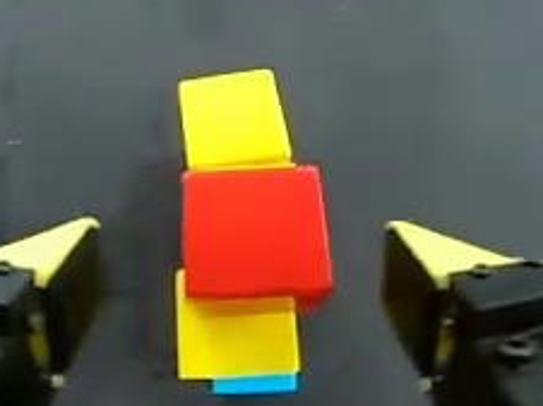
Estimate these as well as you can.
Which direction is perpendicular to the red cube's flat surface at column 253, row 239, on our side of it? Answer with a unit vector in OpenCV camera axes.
(0.05, -0.29, -0.96)
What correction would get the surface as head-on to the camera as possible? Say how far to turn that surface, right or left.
Turn it left by 1 deg
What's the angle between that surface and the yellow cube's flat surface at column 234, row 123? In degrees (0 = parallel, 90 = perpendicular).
1 deg
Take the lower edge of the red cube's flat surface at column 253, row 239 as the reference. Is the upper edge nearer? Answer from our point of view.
No
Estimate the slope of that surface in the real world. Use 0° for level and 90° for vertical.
2 deg
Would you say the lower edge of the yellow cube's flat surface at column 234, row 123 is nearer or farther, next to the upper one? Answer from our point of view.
Nearer
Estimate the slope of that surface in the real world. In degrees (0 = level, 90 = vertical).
2 deg
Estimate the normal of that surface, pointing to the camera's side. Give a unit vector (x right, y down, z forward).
(0.04, -0.30, -0.95)
